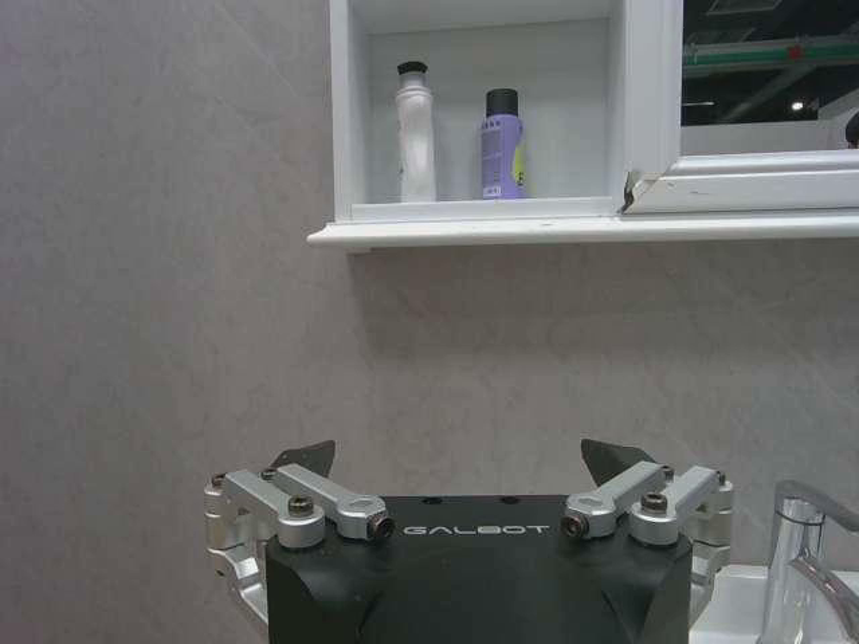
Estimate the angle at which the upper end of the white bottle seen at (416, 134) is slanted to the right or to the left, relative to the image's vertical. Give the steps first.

Ends: upper (412, 62); lower (419, 201)
Result: 3 degrees left

